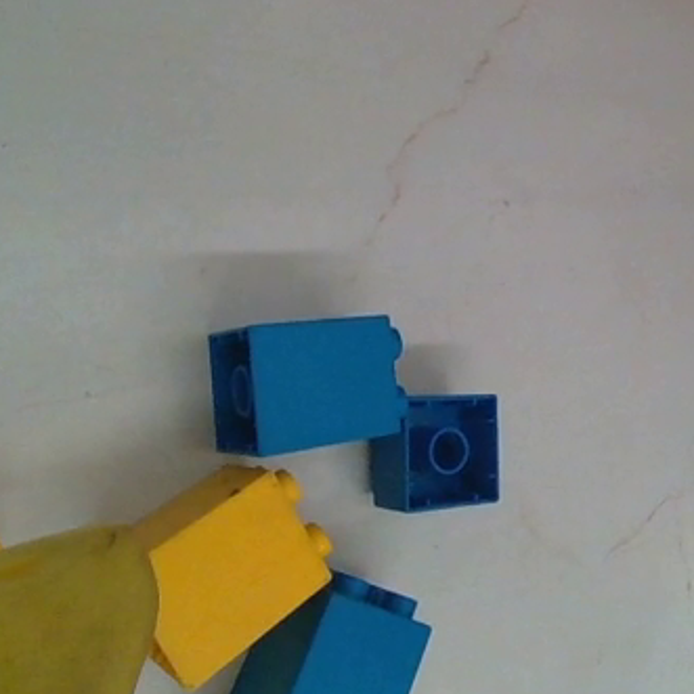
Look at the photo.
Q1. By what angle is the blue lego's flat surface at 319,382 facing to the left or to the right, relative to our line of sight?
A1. To the right by 24°

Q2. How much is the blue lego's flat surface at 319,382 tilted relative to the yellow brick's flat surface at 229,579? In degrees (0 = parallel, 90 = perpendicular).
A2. 1°

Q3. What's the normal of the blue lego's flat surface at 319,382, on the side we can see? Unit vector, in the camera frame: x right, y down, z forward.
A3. [0.43, -0.04, -0.90]

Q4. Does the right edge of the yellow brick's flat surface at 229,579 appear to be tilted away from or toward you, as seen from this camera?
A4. Away from me

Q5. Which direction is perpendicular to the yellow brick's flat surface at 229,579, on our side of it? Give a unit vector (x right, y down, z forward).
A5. [0.43, -0.05, -0.90]

